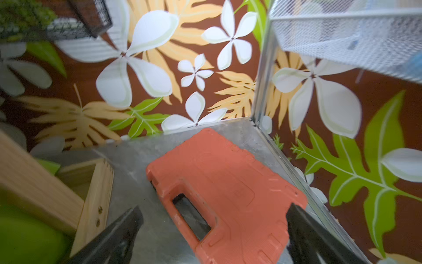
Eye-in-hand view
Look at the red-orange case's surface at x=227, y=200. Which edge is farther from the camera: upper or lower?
the upper edge
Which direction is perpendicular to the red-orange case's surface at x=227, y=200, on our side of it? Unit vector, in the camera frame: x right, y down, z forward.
(-0.02, -0.76, -0.65)
